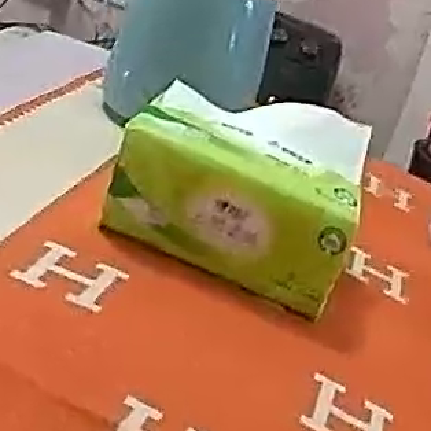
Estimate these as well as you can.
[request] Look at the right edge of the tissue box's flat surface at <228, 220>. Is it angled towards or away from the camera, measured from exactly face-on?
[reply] towards the camera
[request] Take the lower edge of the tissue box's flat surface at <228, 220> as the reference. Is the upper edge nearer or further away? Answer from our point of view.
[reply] nearer
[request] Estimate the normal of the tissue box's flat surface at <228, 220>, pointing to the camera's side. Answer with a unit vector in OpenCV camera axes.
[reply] (-0.16, 0.29, -0.94)
